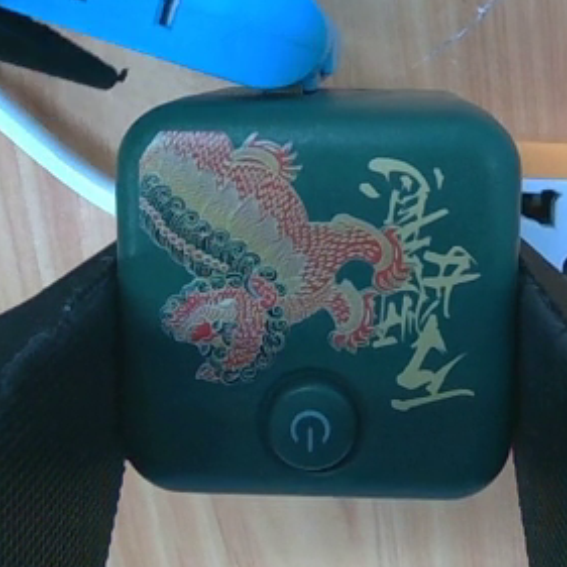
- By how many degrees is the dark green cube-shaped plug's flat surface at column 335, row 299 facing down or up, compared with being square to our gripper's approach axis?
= 44 degrees up.
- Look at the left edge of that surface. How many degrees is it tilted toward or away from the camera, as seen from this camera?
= 3 degrees away.
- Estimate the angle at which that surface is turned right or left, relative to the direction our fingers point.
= 2 degrees left.
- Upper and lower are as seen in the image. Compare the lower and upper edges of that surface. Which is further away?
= Lower.
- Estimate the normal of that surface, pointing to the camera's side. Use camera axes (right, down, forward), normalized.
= (-0.11, 0.26, -0.96)
